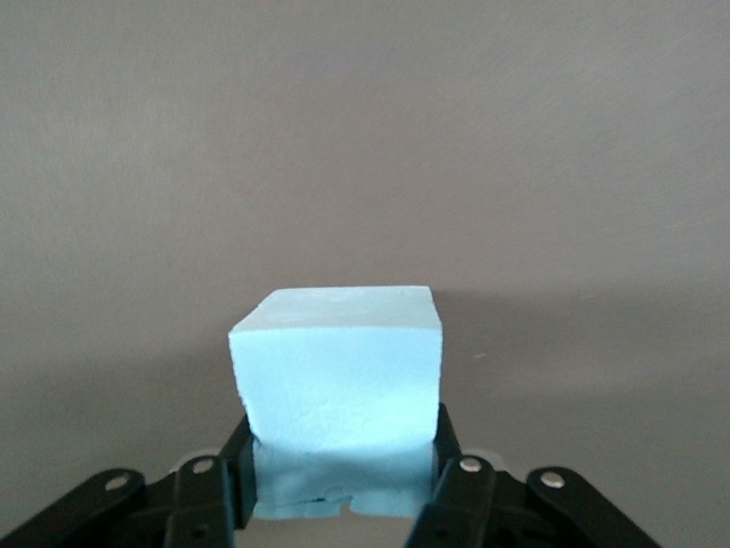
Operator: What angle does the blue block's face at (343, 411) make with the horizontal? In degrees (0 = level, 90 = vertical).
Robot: 8°.
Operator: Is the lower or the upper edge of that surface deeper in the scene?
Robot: Lower.
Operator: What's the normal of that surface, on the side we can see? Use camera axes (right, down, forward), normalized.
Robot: (-0.06, 0.21, -0.98)
